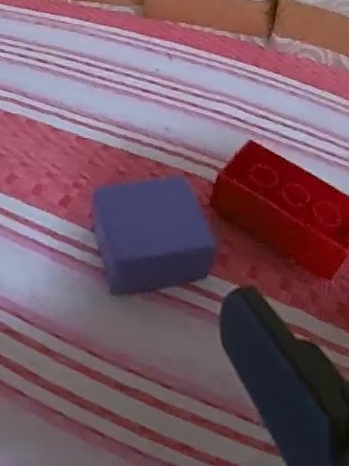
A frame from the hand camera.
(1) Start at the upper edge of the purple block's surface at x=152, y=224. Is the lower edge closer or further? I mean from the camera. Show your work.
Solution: Normal (right, down, forward): [0.14, -0.63, -0.77]
Result: Closer
